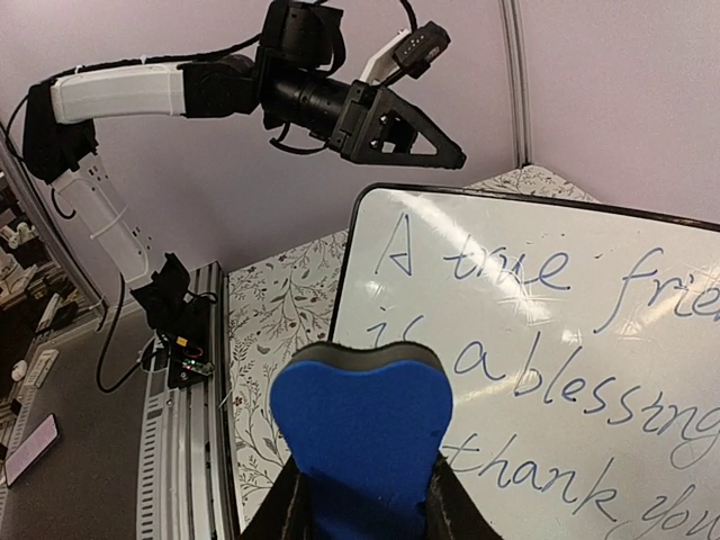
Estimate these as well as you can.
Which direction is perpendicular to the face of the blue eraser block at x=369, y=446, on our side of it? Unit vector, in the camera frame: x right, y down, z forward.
x=-0.05, y=0.17, z=-0.98
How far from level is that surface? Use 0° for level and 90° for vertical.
61°
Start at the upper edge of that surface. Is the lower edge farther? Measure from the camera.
yep
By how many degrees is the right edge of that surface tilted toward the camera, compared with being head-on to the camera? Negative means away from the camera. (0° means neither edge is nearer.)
2
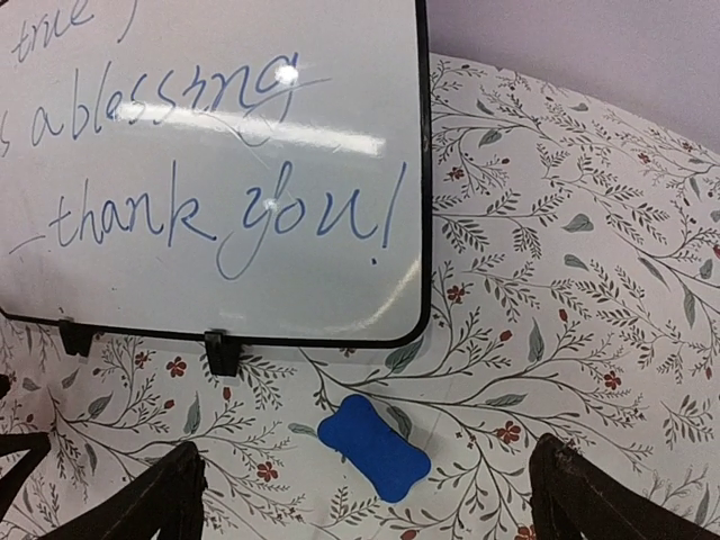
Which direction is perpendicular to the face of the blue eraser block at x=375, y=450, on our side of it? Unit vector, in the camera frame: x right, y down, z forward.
x=-0.09, y=-0.43, z=-0.90
